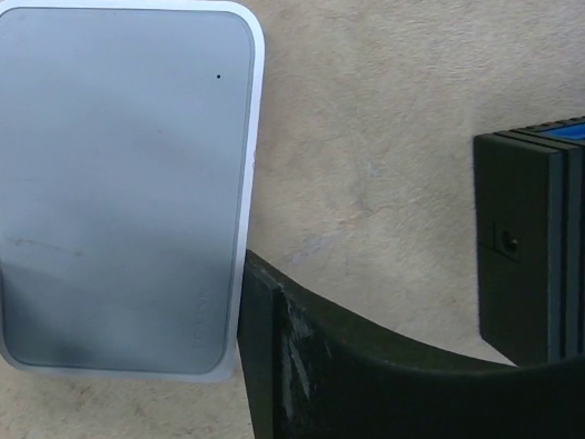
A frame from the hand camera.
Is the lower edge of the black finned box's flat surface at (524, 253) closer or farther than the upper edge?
farther
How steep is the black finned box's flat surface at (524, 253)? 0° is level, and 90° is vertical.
88 degrees
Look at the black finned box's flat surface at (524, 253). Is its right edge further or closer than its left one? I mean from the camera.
closer
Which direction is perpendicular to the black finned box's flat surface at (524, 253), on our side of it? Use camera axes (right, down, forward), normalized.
x=-0.96, y=0.19, z=-0.21
